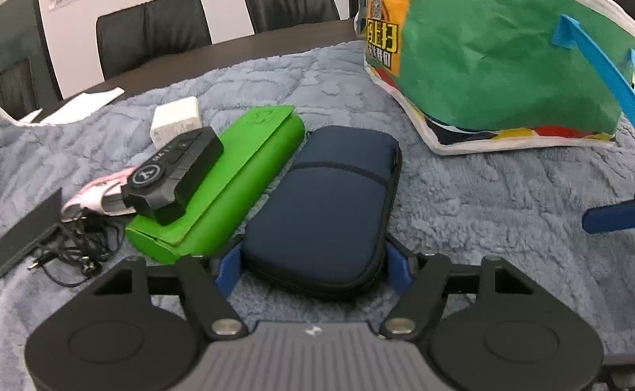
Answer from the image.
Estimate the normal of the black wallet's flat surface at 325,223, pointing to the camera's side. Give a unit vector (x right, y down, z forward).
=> [-0.04, -0.71, -0.70]
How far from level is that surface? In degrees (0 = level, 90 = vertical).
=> 4 deg.
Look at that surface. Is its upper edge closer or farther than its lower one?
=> Farther.
